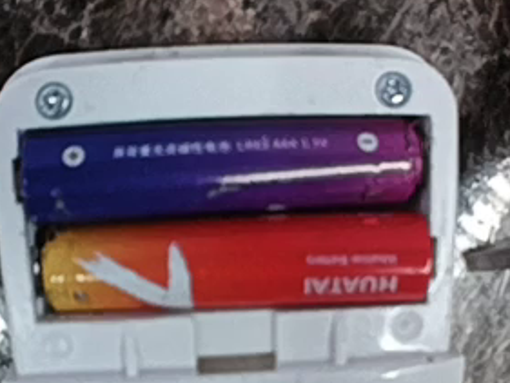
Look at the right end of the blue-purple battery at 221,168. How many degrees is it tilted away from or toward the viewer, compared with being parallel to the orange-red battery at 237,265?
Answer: Away by 3°.
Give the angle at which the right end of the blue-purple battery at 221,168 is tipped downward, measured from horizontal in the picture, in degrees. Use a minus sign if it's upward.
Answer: -3
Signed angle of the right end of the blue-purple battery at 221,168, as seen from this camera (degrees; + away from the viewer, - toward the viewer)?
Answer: 4
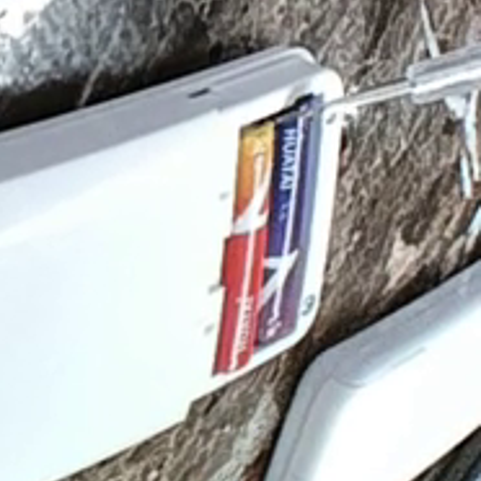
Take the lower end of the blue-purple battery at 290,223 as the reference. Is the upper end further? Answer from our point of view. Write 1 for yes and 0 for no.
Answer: 0
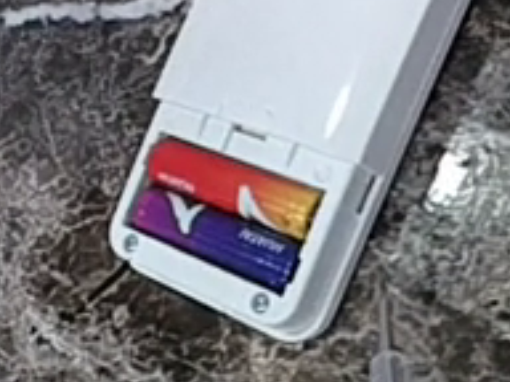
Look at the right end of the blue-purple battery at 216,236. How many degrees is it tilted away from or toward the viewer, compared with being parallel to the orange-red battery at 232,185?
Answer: 0°.
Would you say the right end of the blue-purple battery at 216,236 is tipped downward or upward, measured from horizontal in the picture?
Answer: Down.
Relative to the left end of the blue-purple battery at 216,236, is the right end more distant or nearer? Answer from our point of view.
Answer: Nearer.
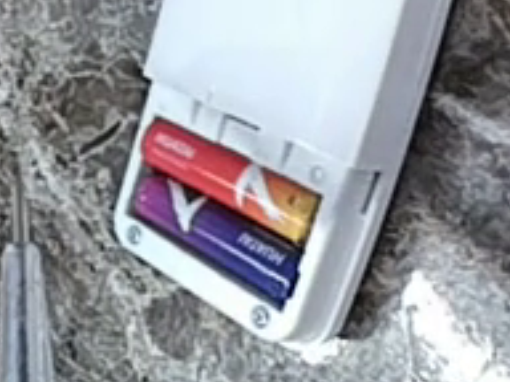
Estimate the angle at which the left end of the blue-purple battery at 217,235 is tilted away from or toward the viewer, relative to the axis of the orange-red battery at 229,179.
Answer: Toward by 1°.
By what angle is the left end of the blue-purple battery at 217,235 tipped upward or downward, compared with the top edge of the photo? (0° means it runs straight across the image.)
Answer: Up by 31°.
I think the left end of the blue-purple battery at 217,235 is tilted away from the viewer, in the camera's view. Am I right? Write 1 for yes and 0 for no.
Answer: 1
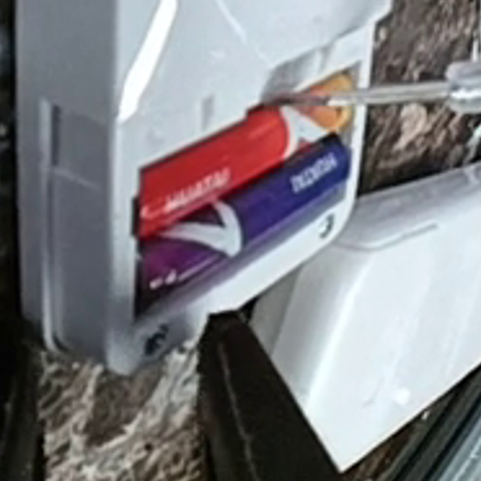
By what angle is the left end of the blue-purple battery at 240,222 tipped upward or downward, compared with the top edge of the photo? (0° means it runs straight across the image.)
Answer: Down by 29°.
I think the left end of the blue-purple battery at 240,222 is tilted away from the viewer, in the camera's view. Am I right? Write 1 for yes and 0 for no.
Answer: 0
